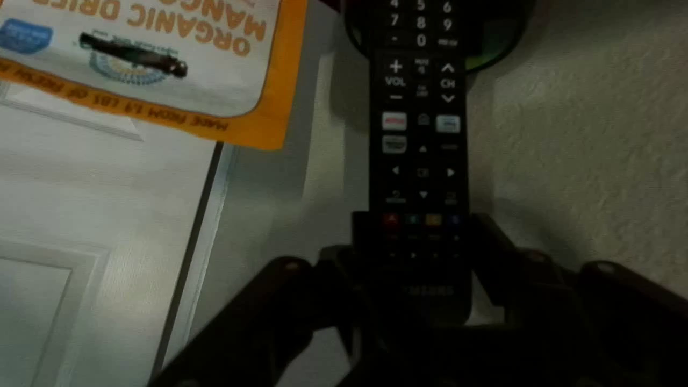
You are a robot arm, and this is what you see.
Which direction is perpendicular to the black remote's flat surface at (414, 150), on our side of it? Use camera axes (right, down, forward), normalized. x=0.12, y=-0.16, z=-0.98
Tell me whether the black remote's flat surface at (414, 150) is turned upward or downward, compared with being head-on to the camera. Up
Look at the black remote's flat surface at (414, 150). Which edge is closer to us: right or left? Left
